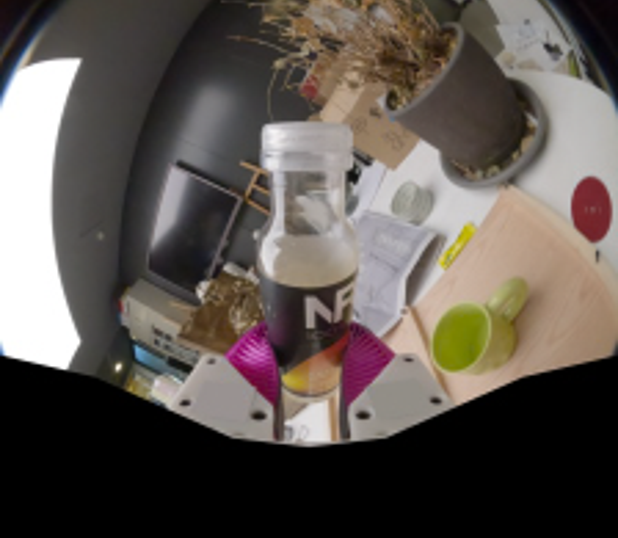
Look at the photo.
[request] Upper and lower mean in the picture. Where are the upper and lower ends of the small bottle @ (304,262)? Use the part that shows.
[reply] (309,122) and (301,401)
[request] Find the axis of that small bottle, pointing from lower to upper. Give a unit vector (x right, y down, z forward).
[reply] [0.03, -0.92, -0.39]
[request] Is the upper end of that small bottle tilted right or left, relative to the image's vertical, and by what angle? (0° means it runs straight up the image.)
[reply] 2° right
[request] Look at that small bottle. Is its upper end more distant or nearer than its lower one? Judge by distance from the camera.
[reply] Nearer
